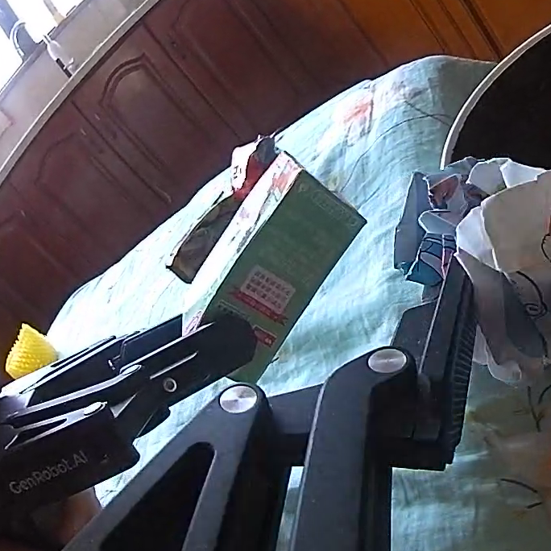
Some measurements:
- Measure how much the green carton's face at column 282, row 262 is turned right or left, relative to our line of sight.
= right by 18 degrees
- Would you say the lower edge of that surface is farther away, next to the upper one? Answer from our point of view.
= yes
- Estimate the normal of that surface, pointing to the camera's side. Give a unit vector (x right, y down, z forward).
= (0.28, 0.38, -0.88)
